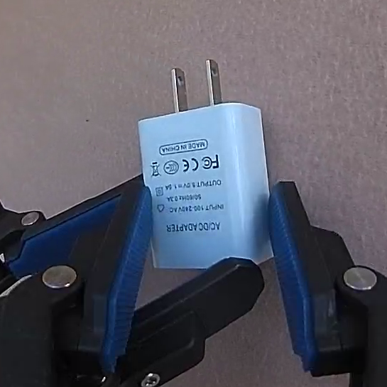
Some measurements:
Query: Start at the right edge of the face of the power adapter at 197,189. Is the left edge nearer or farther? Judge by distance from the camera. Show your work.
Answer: Normal (right, down, forward): x=-0.53, y=0.08, z=-0.84
Result: farther
